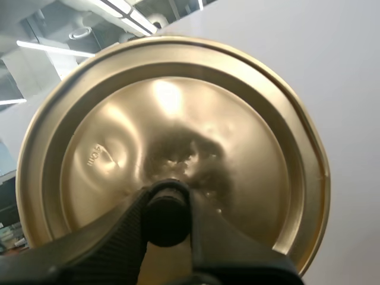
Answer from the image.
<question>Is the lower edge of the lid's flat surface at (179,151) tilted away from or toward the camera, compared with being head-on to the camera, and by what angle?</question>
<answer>8 degrees away</answer>
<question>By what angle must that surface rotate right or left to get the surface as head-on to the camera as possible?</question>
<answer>Turn it 5 degrees right</answer>
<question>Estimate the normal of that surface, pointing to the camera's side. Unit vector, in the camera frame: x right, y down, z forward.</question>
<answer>[-0.03, 0.10, -0.99]</answer>
